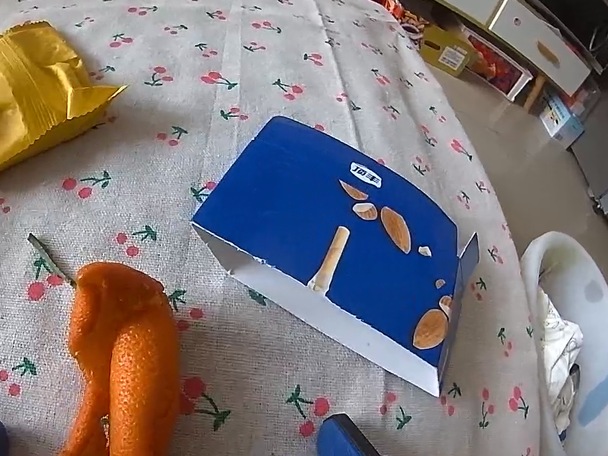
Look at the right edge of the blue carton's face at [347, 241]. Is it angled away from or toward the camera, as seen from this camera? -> away from the camera
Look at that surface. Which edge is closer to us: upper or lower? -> the lower edge
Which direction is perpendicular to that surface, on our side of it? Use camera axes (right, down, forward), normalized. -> (0.30, -0.57, -0.77)
